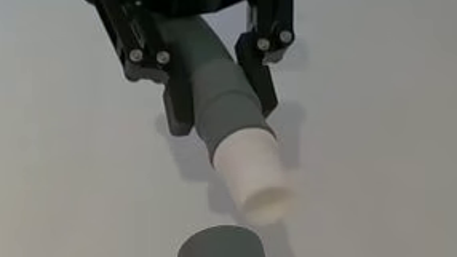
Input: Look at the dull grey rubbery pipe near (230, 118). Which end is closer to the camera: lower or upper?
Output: Lower.
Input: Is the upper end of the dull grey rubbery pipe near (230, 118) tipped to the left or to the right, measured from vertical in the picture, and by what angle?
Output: 22° left.
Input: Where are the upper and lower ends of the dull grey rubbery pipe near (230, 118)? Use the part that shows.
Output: (184, 7) and (273, 222)
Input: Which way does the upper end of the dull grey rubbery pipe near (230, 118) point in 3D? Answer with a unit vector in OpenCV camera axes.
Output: x=-0.29, y=-0.70, z=0.65
